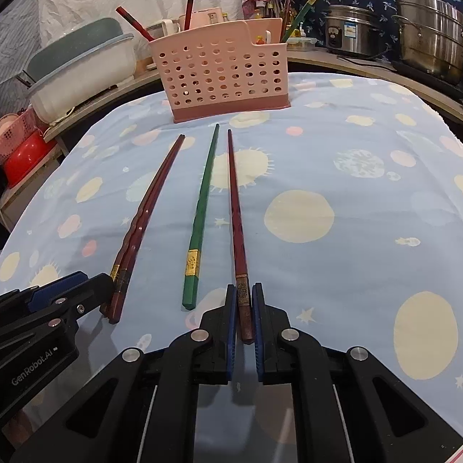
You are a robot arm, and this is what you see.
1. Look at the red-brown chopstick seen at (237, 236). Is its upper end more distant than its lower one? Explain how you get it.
Ends: upper (229, 129); lower (247, 343)
Axis, lower to upper (right, down, forward): (-0.05, -0.76, 0.65)
Result: yes
